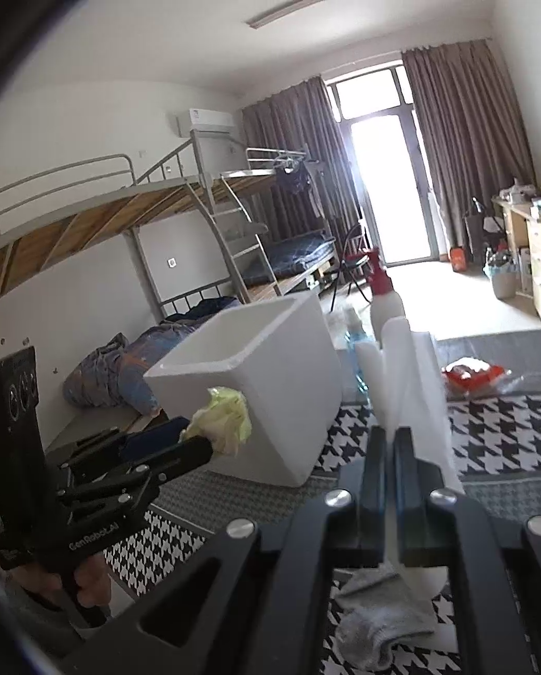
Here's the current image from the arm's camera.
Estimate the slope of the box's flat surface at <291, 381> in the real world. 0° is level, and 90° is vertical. 89°.
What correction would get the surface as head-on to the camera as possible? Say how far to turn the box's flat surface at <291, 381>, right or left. Turn it 56° left.
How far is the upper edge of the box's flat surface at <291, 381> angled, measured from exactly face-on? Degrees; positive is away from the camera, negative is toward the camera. 4
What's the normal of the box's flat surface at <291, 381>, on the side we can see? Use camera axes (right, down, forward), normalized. [0.79, -0.10, -0.60]
